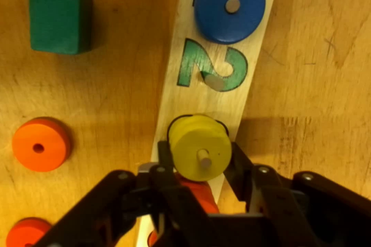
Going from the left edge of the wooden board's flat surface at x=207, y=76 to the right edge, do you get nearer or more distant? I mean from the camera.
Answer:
More distant
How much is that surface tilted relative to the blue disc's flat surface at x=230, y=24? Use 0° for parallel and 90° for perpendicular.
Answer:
3 degrees
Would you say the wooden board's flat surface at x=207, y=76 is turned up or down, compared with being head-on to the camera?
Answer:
Down
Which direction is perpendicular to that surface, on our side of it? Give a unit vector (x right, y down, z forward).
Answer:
(0.15, 0.32, -0.94)
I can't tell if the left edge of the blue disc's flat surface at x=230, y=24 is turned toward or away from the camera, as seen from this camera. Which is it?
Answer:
Toward
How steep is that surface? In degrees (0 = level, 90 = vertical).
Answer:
4 degrees
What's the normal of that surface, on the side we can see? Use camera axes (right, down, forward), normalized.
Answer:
(0.12, 0.28, -0.95)
